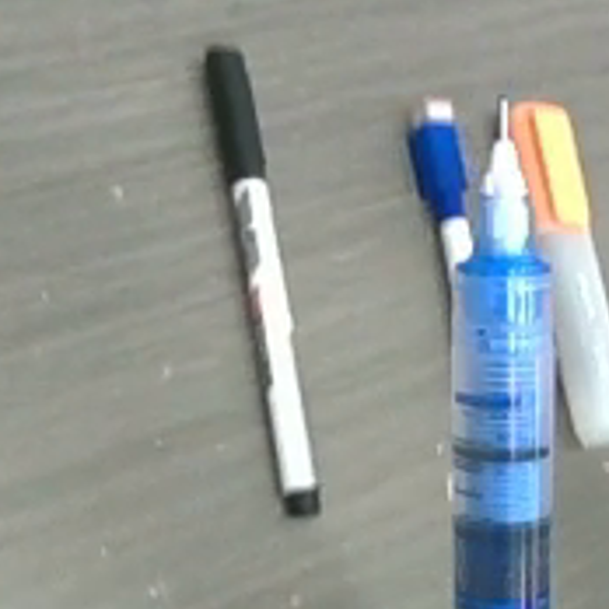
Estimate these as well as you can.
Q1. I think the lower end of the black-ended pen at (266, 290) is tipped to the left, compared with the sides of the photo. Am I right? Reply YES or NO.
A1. NO

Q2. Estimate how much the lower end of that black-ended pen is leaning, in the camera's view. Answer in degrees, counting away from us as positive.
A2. -20

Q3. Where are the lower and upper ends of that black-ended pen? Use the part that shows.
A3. (305, 516) and (223, 46)

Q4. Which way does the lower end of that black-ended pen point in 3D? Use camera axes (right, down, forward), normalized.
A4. [0.16, 0.93, -0.32]

